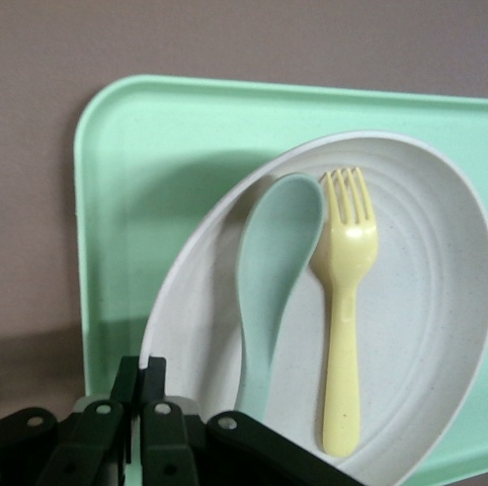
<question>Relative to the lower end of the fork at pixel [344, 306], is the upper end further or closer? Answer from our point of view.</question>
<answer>Closer.</answer>
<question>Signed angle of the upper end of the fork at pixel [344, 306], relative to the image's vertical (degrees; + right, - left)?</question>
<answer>2</answer>
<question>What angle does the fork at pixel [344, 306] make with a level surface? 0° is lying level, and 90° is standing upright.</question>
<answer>4°.</answer>
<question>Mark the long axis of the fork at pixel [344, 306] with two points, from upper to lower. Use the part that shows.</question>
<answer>[348, 168] and [339, 456]</answer>
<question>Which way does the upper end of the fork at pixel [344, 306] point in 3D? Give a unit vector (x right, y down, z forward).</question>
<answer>[-0.04, -0.97, -0.26]</answer>
